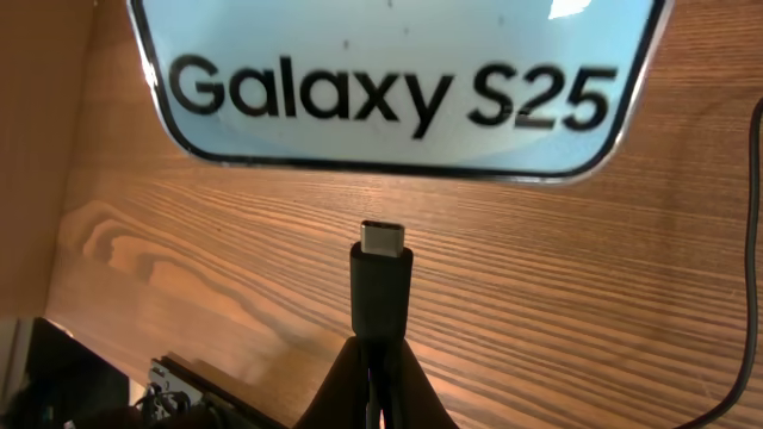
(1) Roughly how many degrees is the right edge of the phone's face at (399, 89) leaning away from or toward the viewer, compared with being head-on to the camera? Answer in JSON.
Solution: {"direction": "toward", "degrees": 5}
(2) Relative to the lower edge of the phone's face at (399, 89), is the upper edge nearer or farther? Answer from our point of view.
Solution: nearer
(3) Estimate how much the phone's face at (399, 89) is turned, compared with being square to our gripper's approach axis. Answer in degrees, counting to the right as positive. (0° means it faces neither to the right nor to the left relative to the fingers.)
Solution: -7
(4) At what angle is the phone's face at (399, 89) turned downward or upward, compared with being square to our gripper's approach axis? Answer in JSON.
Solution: {"direction": "down", "degrees": 5}
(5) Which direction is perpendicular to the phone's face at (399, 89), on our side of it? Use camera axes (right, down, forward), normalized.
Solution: (-0.12, 0.49, -0.86)
